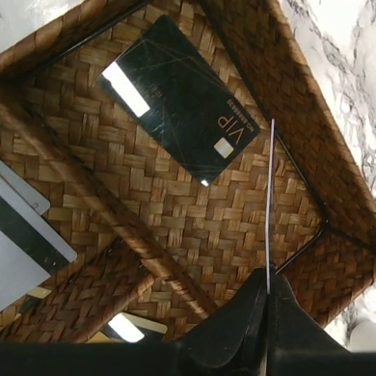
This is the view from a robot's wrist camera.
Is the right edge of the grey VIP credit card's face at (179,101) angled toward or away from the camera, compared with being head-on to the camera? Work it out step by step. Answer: Normal (right, down, forward): [0.22, 0.20, -0.95]
Result: Away from the camera.
